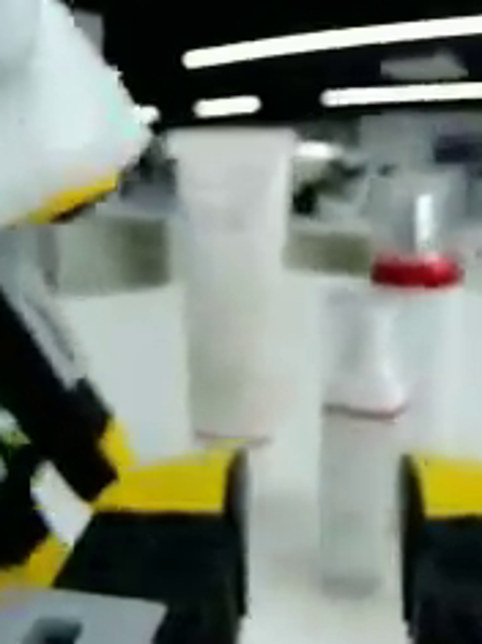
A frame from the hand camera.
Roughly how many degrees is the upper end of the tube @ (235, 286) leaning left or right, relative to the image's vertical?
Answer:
Left by 1 degree.
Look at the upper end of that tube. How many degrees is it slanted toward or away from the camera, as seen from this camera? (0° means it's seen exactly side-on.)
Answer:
Toward the camera by 10 degrees.
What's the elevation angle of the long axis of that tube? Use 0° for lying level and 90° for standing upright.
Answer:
88 degrees.
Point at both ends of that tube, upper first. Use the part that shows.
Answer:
(234, 129) and (241, 443)
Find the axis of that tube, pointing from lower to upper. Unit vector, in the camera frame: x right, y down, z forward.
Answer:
x=-0.02, y=-0.98, z=-0.22
